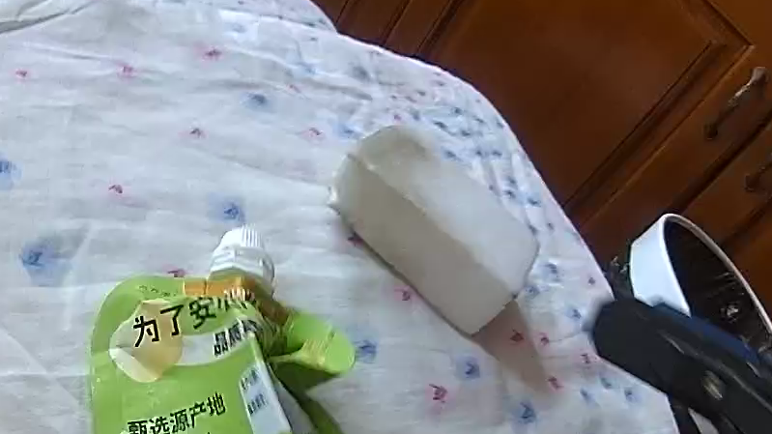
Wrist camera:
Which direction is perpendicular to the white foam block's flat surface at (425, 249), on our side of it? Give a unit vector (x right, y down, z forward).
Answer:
[-0.39, 0.35, -0.85]
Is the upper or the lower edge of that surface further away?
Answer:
The lower edge
